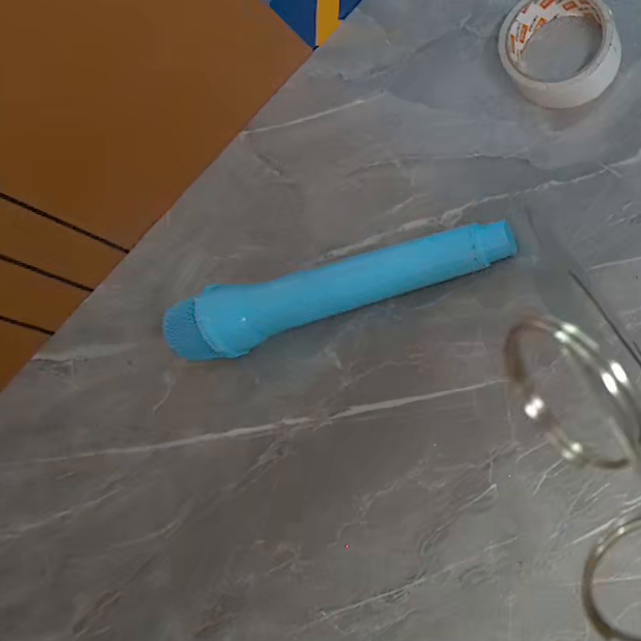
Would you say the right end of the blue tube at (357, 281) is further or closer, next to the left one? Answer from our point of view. closer
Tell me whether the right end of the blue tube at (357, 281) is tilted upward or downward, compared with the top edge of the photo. up
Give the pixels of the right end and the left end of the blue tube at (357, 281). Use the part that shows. (512, 233) and (167, 340)
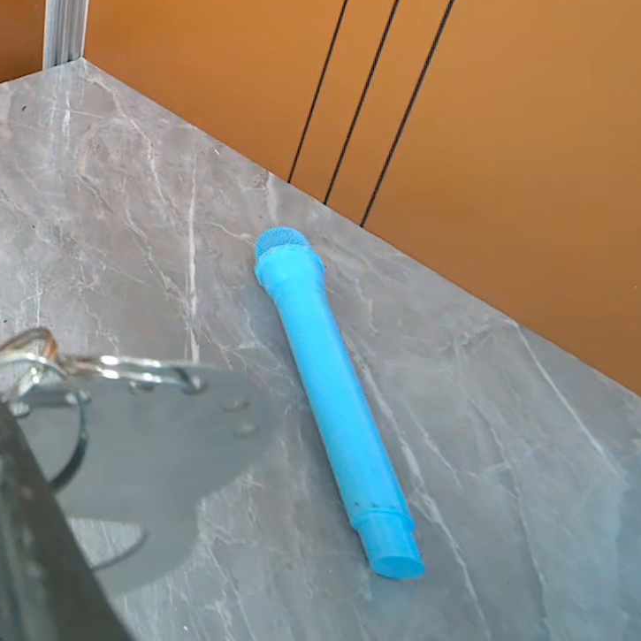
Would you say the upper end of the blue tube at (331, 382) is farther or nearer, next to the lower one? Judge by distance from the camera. farther
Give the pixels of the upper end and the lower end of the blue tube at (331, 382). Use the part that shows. (274, 227) and (403, 579)
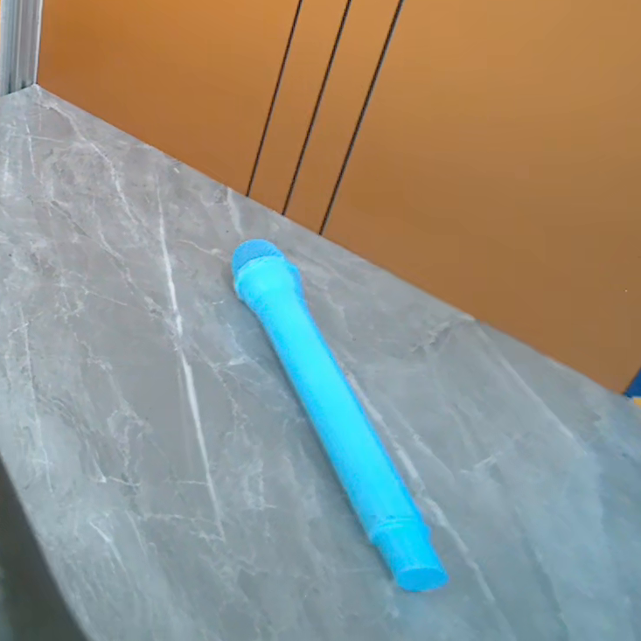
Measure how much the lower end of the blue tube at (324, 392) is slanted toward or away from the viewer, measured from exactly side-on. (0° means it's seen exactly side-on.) 33° toward
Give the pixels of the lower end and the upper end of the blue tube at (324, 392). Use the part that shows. (428, 590) and (246, 241)
